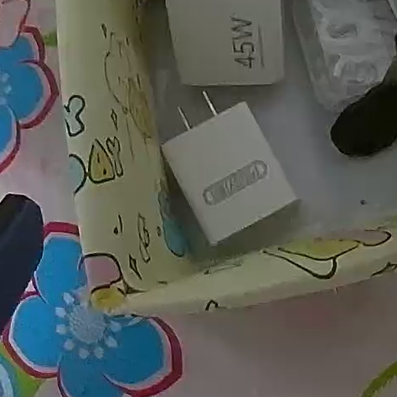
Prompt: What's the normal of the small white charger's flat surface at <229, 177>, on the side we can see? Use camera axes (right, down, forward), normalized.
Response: [-0.18, -0.10, -0.98]

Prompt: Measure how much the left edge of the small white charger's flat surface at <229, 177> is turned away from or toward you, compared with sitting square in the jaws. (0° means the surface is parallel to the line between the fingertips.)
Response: 7 deg away

